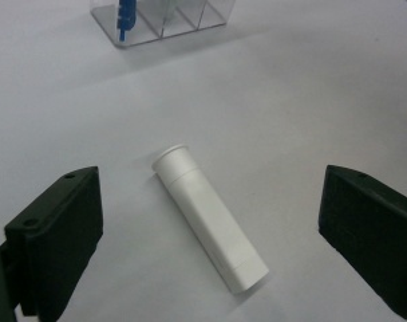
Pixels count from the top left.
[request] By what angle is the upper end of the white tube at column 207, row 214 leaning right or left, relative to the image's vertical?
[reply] Left by 32 degrees
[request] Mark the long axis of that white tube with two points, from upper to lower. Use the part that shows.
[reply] column 167, row 150 and column 252, row 285
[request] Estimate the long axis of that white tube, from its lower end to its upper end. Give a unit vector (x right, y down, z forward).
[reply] x=-0.53, y=-0.80, z=0.28
